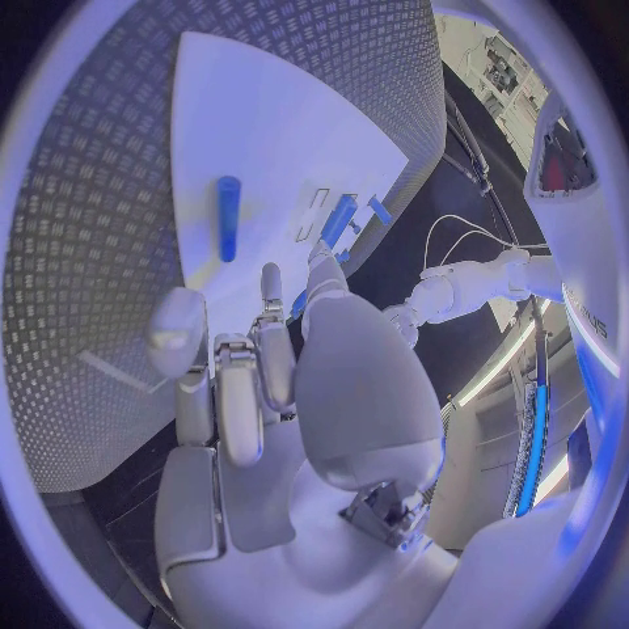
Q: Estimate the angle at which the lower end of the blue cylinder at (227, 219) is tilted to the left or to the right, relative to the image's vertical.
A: 2° left
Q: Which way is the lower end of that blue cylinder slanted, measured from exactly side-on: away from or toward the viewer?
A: away
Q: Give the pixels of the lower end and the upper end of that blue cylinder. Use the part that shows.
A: (227, 262) and (229, 176)
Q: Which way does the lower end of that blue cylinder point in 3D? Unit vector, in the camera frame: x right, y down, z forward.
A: (-0.37, 0.47, 0.80)
